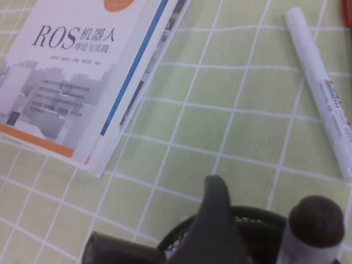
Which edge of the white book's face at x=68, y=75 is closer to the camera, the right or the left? the right edge
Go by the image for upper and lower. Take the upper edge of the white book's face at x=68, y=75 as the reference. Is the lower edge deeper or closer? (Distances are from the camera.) closer
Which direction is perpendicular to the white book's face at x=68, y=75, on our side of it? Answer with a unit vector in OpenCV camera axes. [-0.43, -0.38, -0.82]
